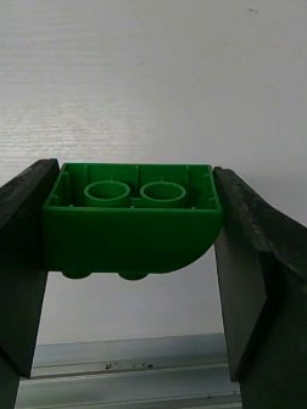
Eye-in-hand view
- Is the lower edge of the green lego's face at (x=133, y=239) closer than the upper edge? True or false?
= False.
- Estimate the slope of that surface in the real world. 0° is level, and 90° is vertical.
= 27 degrees.
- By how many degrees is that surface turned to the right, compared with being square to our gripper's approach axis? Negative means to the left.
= -2
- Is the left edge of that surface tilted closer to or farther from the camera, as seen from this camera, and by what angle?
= 5 degrees farther.
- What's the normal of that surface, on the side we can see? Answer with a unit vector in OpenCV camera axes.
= (-0.04, 0.52, -0.85)
